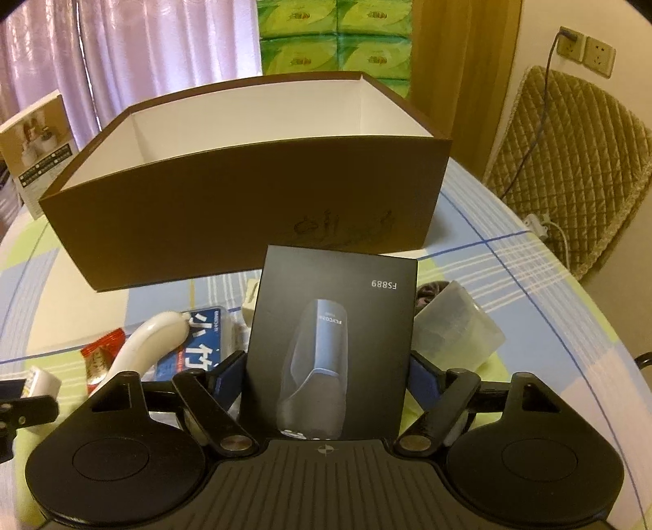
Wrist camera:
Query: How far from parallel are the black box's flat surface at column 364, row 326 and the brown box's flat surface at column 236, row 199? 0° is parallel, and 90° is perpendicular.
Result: 69 degrees.
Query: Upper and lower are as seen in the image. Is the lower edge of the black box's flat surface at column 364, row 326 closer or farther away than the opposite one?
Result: Closer.
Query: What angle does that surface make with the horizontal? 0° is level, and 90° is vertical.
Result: 23 degrees.
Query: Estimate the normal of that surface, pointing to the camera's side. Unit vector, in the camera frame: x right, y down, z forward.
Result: x=-0.07, y=-0.35, z=-0.94
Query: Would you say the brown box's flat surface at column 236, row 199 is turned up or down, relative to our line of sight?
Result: Down.
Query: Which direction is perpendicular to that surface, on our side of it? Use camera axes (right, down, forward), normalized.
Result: x=0.17, y=0.73, z=-0.66
